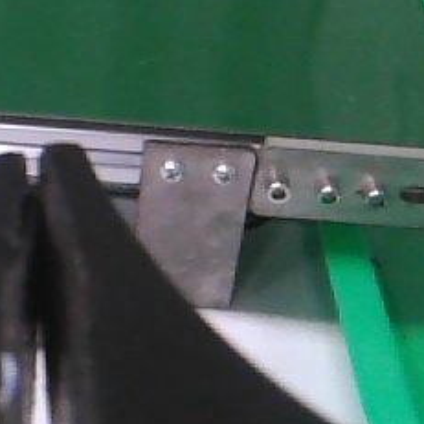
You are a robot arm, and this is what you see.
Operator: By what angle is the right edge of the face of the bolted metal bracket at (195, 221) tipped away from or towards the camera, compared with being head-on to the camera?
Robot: Away from the camera by 6 deg.
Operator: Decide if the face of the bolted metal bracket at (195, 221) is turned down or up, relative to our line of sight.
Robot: Down.
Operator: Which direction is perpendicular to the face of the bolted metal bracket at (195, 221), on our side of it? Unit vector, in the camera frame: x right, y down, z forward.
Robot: (0.09, 0.70, -0.71)
